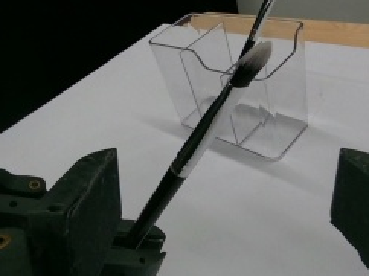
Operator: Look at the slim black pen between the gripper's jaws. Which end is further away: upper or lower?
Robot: lower
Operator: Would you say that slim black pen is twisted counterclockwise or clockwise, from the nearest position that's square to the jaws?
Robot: CW
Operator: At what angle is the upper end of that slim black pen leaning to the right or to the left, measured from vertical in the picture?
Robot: 34 degrees right
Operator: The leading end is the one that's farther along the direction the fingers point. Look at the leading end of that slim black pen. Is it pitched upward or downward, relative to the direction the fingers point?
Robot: down
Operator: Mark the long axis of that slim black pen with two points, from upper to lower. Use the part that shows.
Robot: 266,40 and 127,248
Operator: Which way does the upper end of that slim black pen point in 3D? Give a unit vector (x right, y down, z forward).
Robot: [0.42, -0.68, -0.60]
